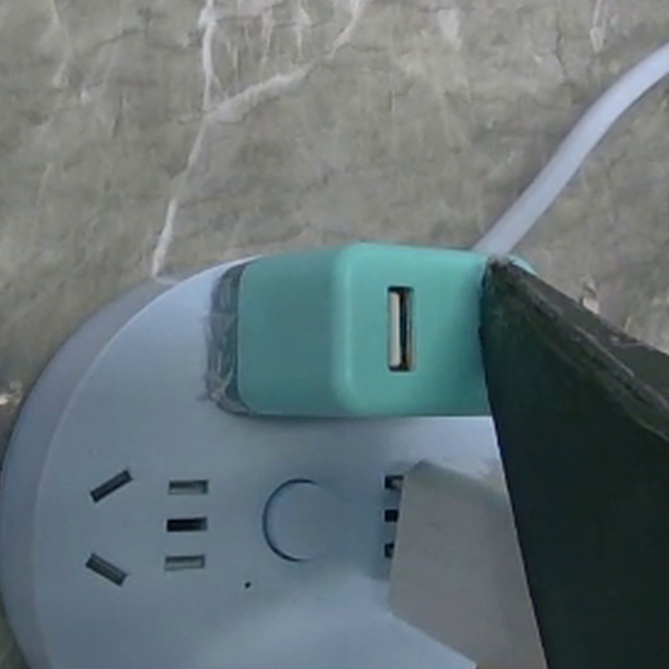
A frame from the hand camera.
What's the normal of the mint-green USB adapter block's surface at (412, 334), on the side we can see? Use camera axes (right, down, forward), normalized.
(0.50, 0.00, -0.87)

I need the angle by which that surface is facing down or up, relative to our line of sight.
0°

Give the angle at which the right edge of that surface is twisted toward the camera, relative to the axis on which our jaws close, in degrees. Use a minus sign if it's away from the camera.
-26

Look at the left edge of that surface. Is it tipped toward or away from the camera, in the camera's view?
toward the camera

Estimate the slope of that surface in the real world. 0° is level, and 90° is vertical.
3°

